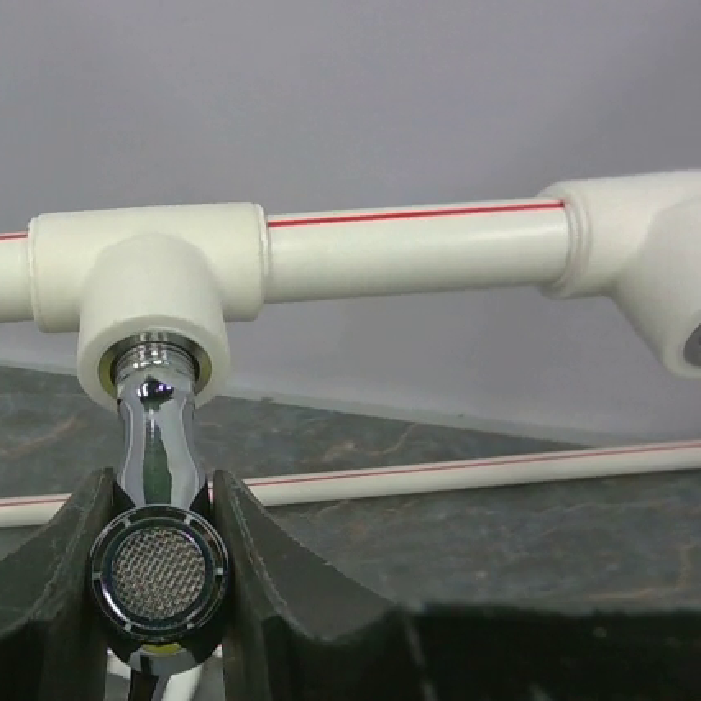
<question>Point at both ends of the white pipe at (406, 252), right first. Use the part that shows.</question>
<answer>(569, 238) and (264, 264)</answer>
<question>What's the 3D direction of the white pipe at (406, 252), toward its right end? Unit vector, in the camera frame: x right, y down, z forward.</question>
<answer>(0.95, -0.08, 0.29)</answer>
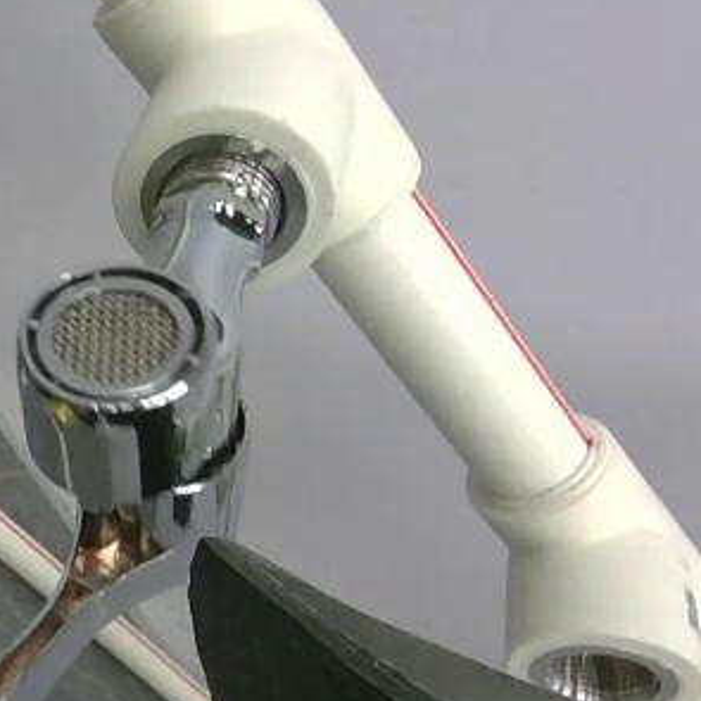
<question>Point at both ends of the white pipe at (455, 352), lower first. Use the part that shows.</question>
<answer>(553, 487) and (363, 225)</answer>
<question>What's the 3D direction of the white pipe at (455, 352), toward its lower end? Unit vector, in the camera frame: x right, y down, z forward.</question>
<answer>(0.49, 0.66, 0.57)</answer>
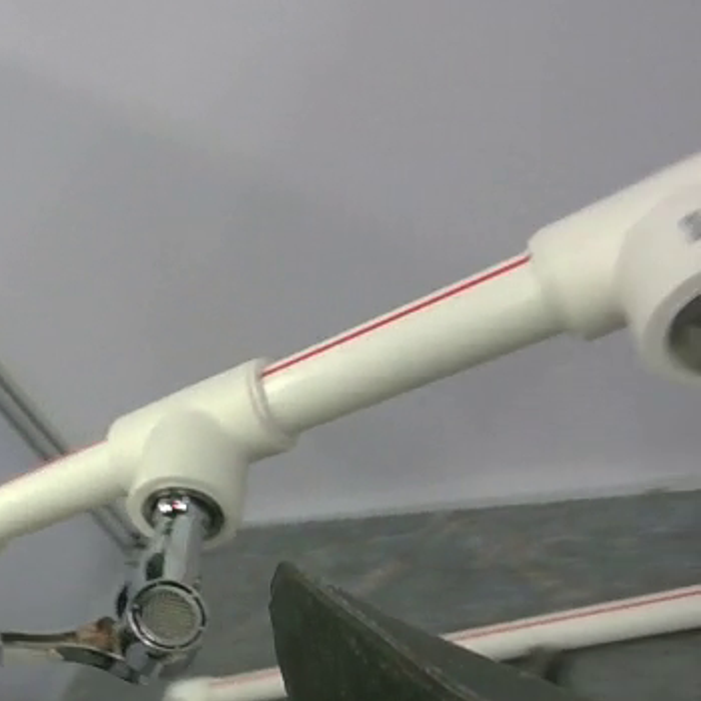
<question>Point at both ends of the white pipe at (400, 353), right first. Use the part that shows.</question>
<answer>(547, 288) and (271, 410)</answer>
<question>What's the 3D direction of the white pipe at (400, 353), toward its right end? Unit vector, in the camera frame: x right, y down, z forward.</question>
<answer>(0.88, -0.41, -0.26)</answer>
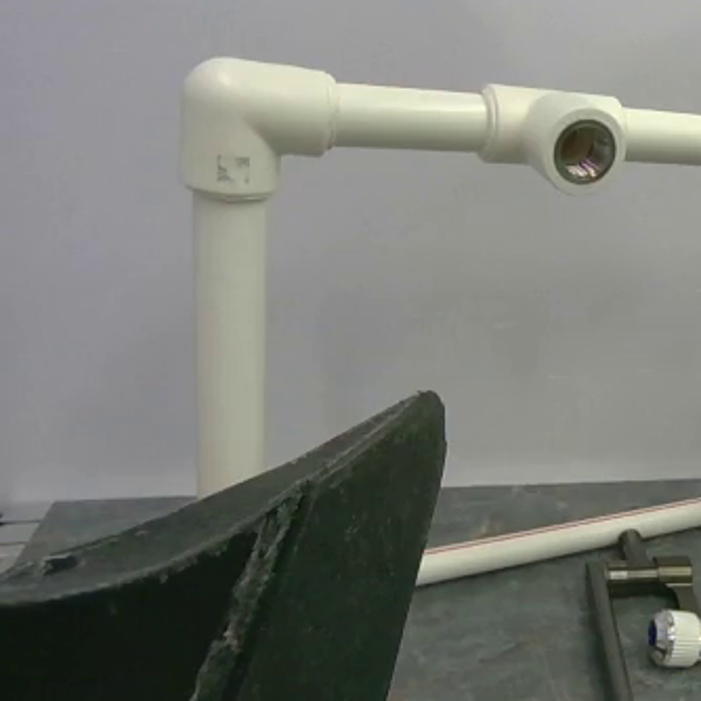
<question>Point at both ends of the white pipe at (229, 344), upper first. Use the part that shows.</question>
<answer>(231, 196) and (228, 494)</answer>
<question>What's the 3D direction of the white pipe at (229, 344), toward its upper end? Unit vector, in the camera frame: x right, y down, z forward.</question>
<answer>(0.04, -0.92, -0.39)</answer>
